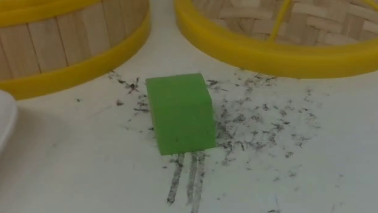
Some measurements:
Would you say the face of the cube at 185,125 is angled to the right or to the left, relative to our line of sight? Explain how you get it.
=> Normal (right, down, forward): (0.13, 0.51, -0.85)
Result: To the right.
